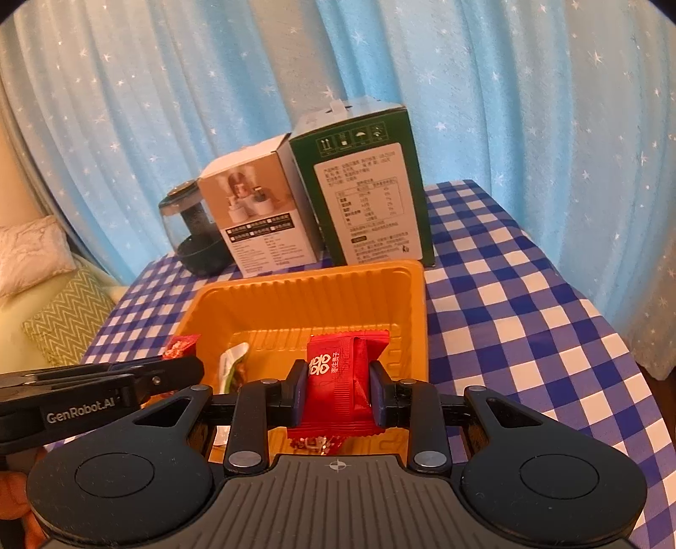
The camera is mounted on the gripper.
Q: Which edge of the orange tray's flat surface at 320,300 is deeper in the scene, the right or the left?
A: left
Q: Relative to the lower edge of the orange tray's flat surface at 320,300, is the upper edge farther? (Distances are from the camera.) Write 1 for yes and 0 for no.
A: 0
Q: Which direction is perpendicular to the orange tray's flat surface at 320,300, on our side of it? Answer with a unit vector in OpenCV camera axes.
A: (-0.22, 0.47, -0.86)
